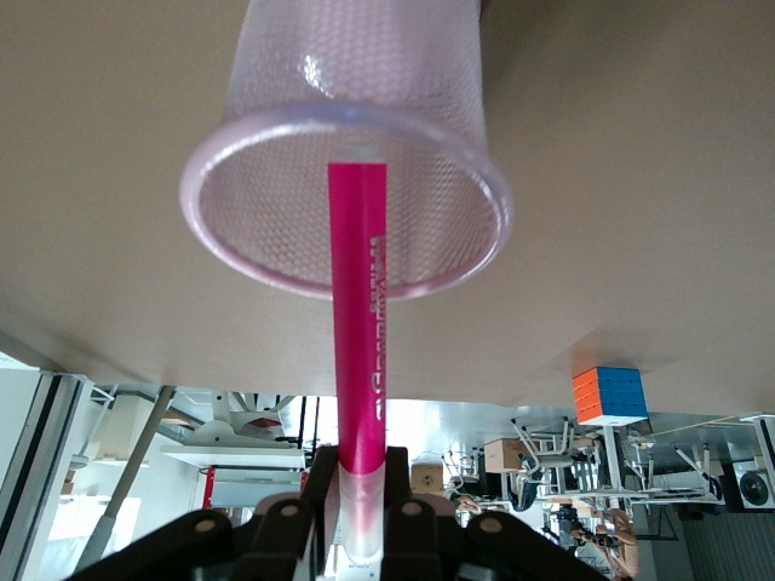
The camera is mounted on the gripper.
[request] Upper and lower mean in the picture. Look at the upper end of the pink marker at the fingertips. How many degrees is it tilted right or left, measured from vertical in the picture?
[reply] 1 degree left.
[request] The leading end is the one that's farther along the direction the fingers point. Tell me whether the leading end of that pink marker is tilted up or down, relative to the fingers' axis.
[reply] Down.
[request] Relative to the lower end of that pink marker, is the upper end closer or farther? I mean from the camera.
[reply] Closer.
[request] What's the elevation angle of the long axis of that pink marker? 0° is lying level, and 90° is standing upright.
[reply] 44 degrees.
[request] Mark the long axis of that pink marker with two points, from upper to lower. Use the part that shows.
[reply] 358,157 and 362,562
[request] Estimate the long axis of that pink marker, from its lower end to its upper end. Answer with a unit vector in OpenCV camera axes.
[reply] [0.01, -0.93, -0.35]
